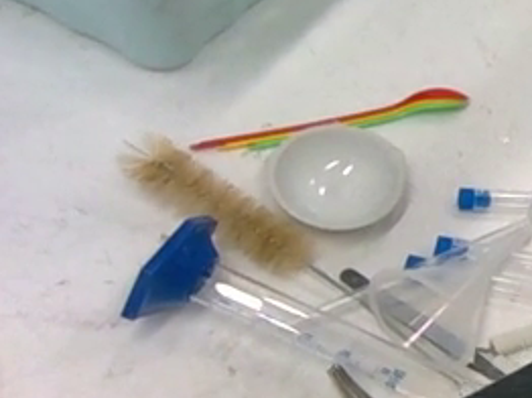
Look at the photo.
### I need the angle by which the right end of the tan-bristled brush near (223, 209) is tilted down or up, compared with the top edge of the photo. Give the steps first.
Ends: right (306, 266); left (133, 147)
Result: 34° down

